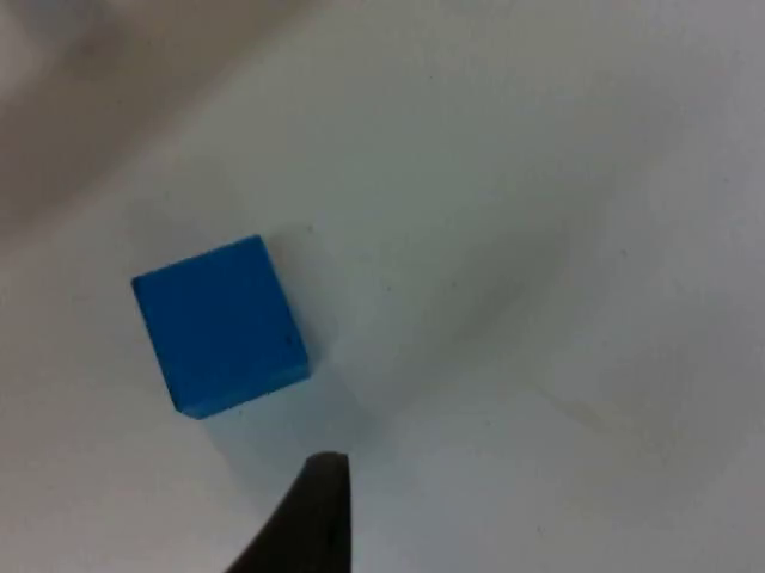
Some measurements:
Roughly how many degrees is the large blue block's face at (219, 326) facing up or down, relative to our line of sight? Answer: up by 14°
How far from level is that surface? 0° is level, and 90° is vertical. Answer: 2°
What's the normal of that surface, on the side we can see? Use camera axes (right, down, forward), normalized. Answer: [0.12, -0.30, -0.95]
